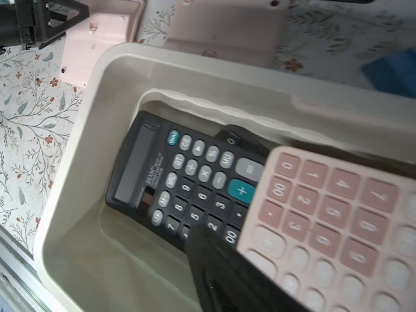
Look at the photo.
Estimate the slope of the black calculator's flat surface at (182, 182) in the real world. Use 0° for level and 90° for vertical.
4 degrees
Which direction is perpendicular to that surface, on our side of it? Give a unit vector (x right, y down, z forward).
(0.02, -0.02, -1.00)
